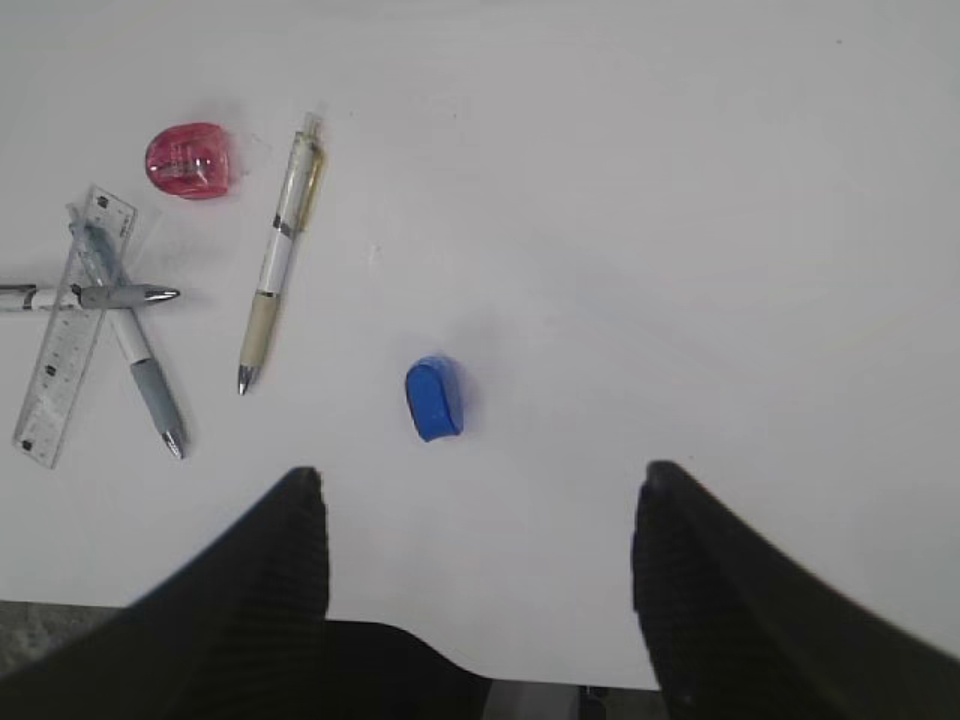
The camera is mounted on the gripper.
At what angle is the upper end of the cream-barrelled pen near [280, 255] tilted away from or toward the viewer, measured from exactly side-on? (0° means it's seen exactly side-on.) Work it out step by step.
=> Ends: upper [319, 116]; lower [240, 393]
Axis, lower to upper (right, down, forward): x=0.28, y=-0.96, z=-0.08
Result: toward by 1 degree
